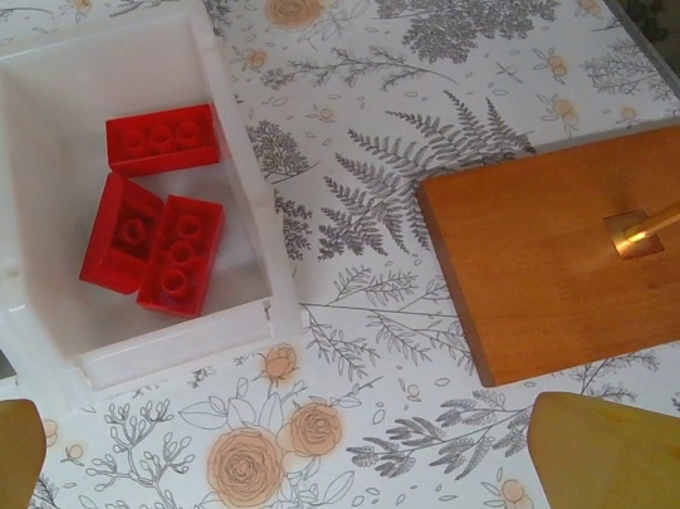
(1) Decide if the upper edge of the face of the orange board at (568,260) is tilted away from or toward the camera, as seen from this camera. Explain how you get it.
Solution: Normal (right, down, forward): [0.09, -0.30, -0.95]
Result: away from the camera
